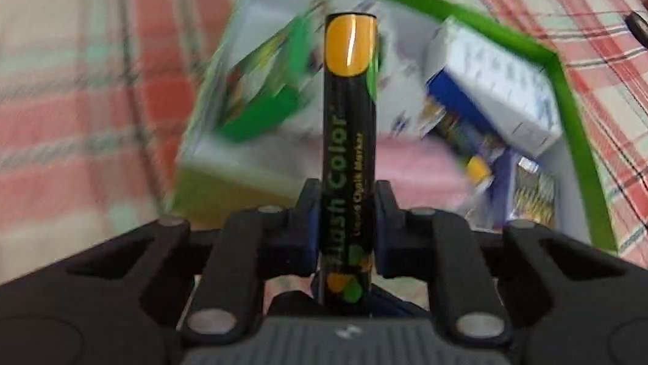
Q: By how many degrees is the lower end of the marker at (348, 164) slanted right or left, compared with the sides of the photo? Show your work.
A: Ends: lower (343, 313); upper (352, 13)
Result: 2 degrees left
